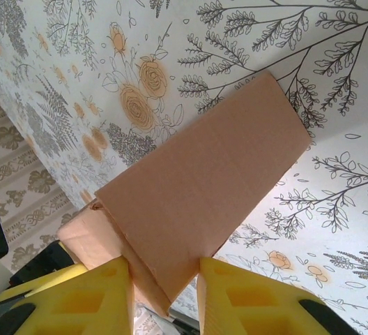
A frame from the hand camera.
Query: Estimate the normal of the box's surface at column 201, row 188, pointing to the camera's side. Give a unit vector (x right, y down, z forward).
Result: x=0.47, y=-0.19, z=-0.86
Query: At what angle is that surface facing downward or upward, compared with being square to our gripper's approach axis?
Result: 37° upward
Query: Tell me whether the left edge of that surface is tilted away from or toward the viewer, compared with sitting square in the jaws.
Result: toward the viewer
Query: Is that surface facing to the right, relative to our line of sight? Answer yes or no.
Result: yes
